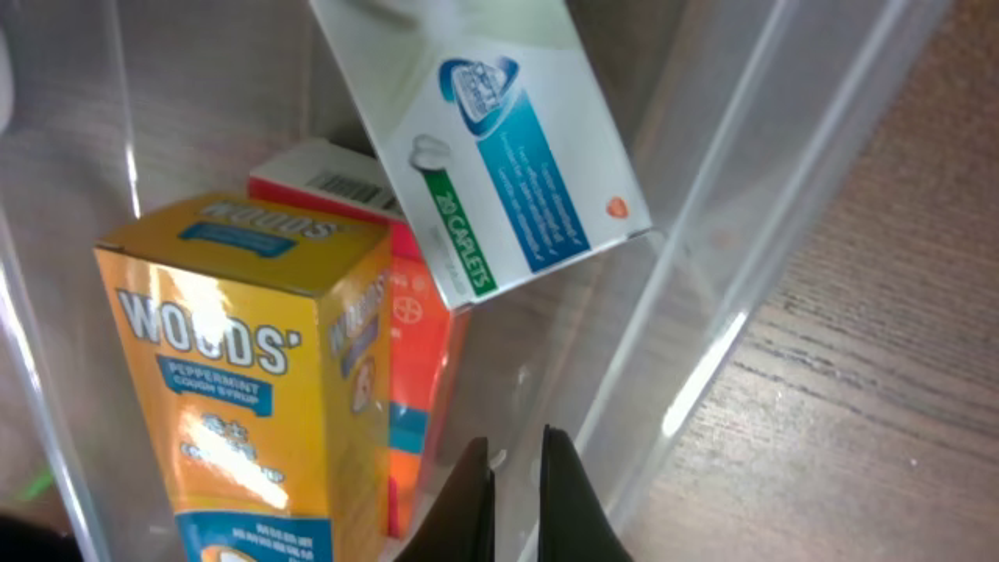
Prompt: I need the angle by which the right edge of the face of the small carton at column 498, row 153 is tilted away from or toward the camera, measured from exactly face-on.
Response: toward by 7°

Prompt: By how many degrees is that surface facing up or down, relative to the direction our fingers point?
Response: up by 14°

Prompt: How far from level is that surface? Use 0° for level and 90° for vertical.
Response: 18°

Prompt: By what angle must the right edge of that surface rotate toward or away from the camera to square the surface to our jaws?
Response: turn it away from the camera by 7°

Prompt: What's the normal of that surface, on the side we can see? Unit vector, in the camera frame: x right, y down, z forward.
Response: x=-0.12, y=0.19, z=-0.98

